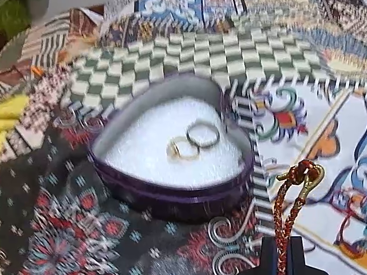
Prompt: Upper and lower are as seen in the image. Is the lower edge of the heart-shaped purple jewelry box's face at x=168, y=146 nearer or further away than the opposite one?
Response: Nearer.

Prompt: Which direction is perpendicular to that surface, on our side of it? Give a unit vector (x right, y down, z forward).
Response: (0.02, -0.72, -0.69)

